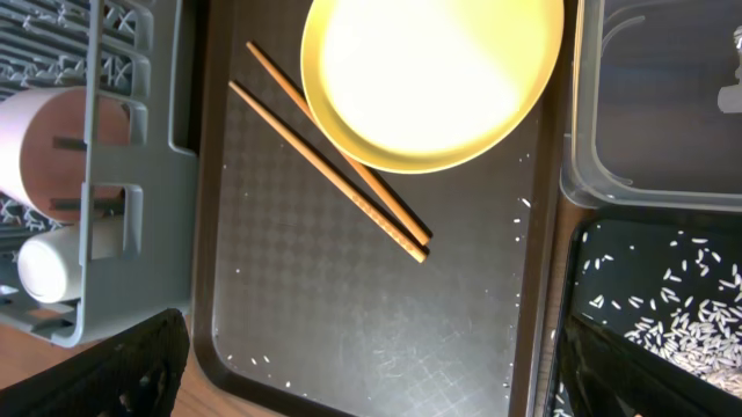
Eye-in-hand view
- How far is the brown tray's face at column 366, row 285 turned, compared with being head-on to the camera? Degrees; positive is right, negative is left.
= -24
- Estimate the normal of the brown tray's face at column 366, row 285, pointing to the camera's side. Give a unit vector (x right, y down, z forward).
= (-0.40, 0.02, -0.92)
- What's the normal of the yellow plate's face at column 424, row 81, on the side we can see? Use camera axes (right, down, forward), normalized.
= (-0.39, 0.02, -0.92)
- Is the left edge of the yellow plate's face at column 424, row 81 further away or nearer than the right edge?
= further away
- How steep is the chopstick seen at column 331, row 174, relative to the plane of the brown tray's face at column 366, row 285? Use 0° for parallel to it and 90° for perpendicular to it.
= 0°
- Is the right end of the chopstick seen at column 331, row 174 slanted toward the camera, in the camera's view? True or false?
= true
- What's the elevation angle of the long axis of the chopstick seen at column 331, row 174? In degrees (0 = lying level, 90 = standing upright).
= 0°
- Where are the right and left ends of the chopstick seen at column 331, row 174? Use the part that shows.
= column 424, row 259 and column 229, row 81
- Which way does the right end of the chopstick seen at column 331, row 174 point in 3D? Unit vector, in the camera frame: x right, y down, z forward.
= (0.71, 0.65, -0.28)
